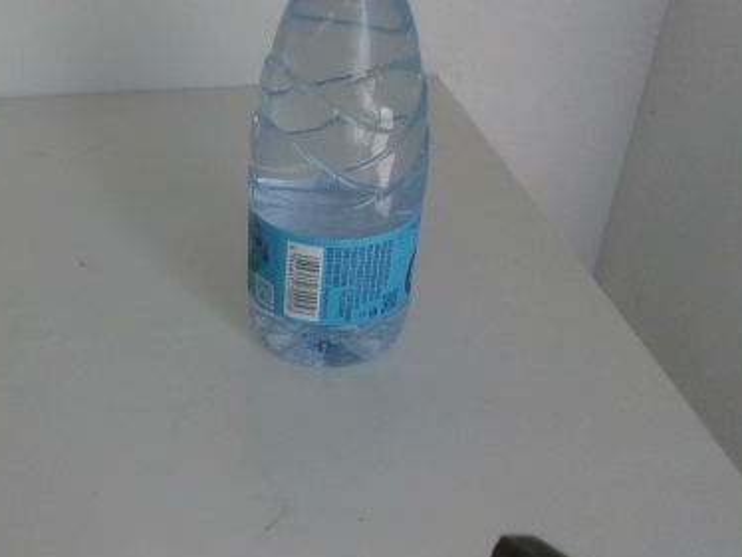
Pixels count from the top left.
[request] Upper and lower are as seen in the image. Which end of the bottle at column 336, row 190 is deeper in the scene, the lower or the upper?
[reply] The lower end
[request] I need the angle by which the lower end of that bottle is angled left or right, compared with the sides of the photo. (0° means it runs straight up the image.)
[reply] 5 degrees left
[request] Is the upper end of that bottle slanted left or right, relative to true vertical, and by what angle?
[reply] 1 degree left
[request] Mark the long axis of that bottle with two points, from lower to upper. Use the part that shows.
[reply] column 322, row 365 and column 352, row 0
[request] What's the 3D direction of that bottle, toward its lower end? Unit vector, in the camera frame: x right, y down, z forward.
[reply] x=-0.08, y=0.94, z=0.33
